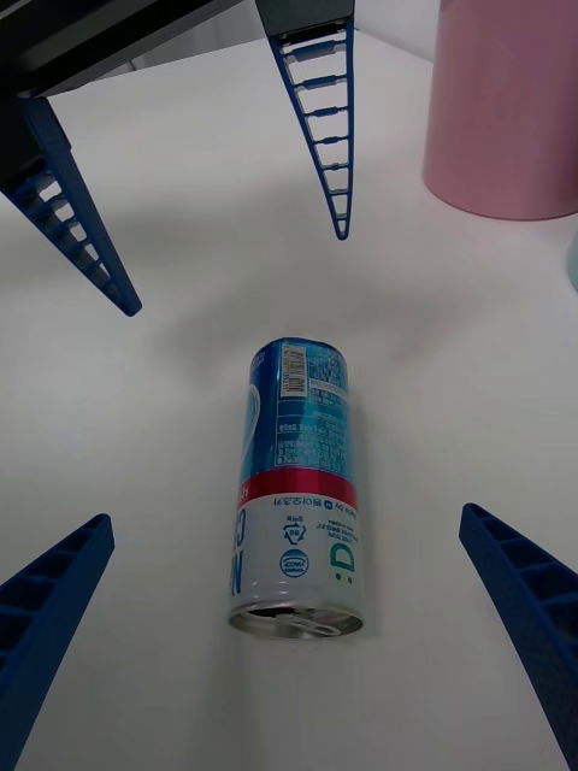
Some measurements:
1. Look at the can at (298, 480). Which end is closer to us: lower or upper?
lower
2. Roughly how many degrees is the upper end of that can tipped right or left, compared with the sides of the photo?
1° right
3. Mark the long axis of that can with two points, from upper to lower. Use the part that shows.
(301, 337) and (294, 637)
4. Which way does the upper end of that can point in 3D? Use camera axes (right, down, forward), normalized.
(0.03, -0.78, 0.62)
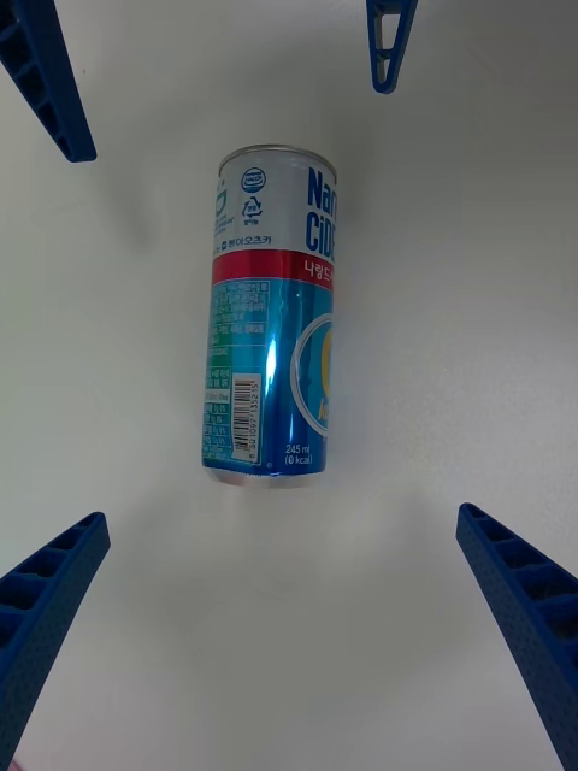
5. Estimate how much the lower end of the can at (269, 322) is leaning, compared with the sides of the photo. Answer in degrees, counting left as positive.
5
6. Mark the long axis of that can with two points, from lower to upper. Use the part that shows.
(256, 484) and (284, 145)
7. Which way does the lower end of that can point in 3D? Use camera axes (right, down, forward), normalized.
(-0.08, 1.00, -0.04)
